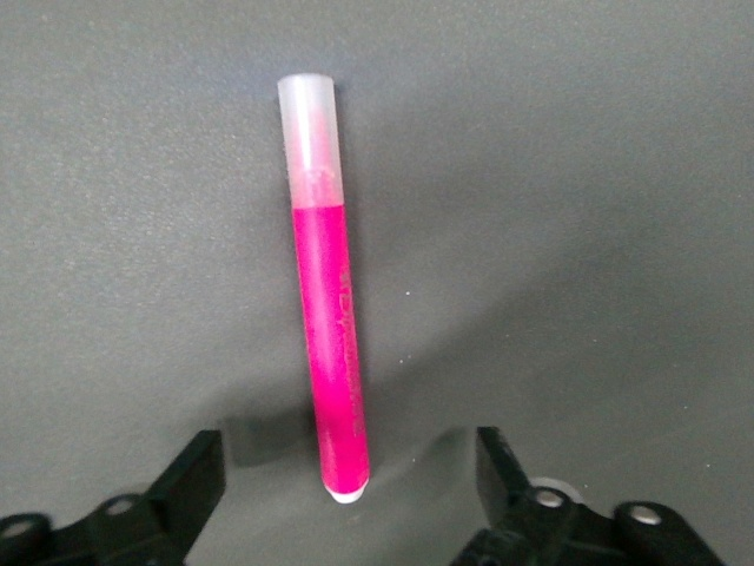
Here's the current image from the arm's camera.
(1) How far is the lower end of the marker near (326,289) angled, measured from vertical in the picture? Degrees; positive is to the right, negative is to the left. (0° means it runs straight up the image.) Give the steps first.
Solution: Ends: lower (347,503); upper (305,74)
Result: 6
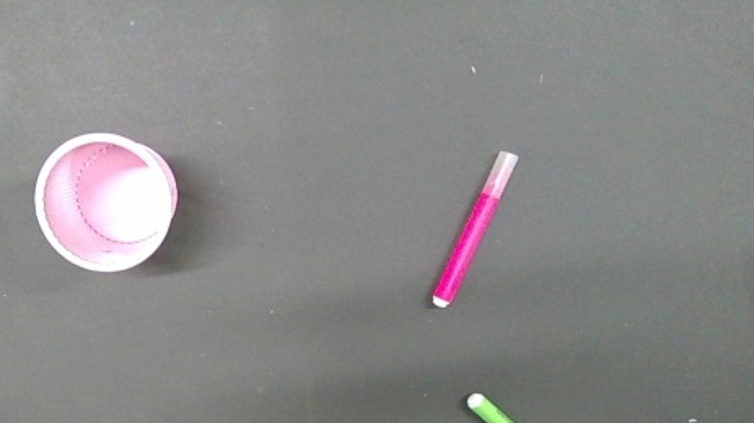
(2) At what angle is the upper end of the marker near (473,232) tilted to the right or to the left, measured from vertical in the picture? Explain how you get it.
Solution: Ends: upper (510,153); lower (438,307)
Result: 25 deg to the right
